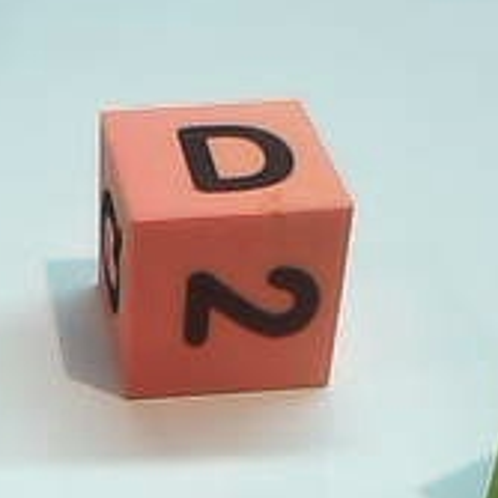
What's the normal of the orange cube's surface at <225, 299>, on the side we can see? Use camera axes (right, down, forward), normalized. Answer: [0.22, 0.54, -0.81]
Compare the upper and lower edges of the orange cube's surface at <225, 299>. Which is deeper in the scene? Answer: Lower
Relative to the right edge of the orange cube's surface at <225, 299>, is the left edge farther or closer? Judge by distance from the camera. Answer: Closer
